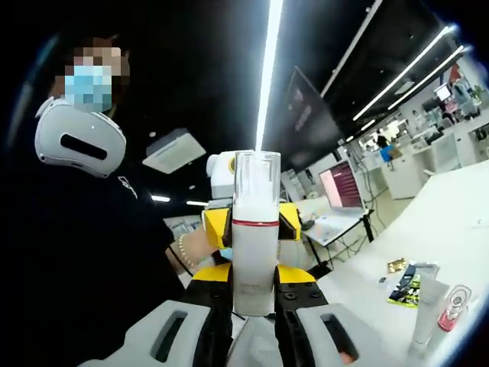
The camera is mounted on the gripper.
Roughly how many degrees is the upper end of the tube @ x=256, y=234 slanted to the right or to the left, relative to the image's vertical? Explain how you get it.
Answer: Ends: upper x=257, y=151; lower x=253, y=315
Result: 1° to the right
